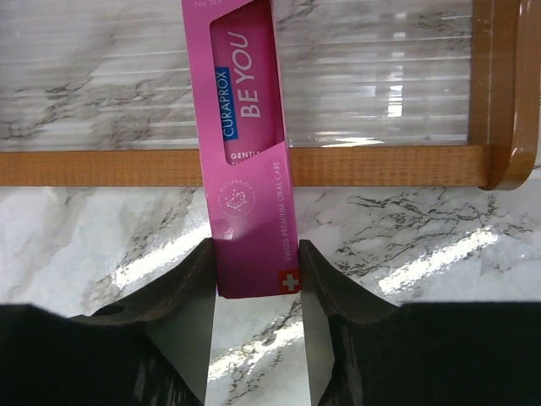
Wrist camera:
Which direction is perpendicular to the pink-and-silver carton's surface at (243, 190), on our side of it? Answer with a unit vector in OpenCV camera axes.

[-0.03, 0.05, -1.00]

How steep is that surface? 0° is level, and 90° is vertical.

6°

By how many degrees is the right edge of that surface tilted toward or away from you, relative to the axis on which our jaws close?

toward me by 1°

